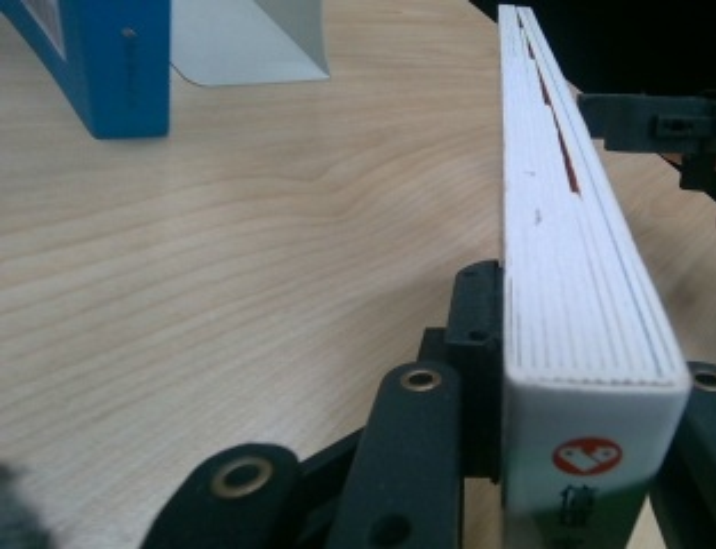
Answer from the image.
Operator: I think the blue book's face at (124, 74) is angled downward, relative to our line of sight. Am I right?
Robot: Yes
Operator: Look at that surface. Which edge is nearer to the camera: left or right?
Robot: The left edge
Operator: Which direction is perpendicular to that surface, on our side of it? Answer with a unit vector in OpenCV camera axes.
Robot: (0.50, 0.72, -0.48)
